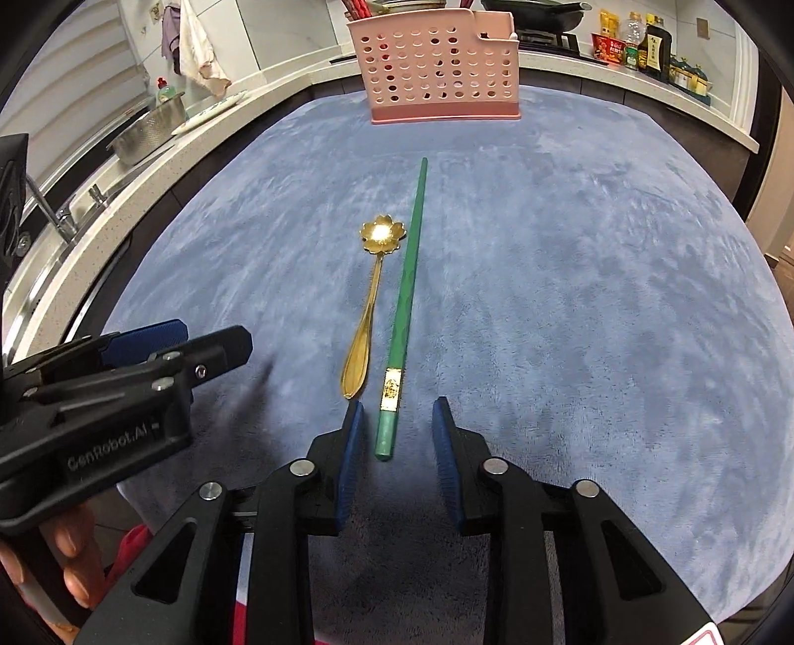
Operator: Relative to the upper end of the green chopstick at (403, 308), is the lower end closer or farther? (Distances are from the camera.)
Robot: closer
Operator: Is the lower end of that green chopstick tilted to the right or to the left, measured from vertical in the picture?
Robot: to the left
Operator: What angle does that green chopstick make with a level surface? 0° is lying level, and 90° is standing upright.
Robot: 2°
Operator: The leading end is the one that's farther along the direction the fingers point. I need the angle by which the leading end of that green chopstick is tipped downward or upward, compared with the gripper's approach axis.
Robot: upward by 43°
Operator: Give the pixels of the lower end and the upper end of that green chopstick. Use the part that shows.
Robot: (381, 460) and (425, 157)
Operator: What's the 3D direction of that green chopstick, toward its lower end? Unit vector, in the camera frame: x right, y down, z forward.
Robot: (-0.13, 0.82, -0.56)
